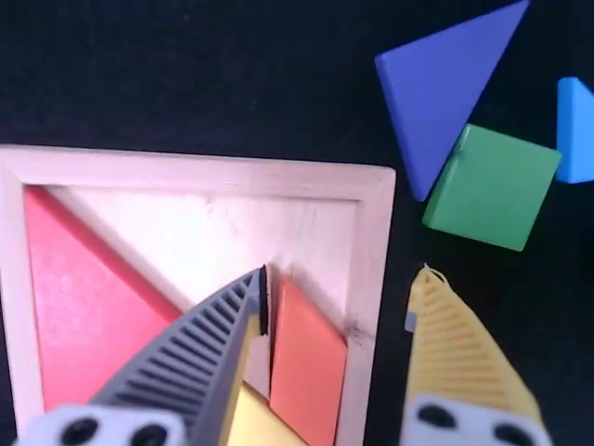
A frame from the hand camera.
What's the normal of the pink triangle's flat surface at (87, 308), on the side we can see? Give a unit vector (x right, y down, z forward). [0.10, 0.25, -0.96]
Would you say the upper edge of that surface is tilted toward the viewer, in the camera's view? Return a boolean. true
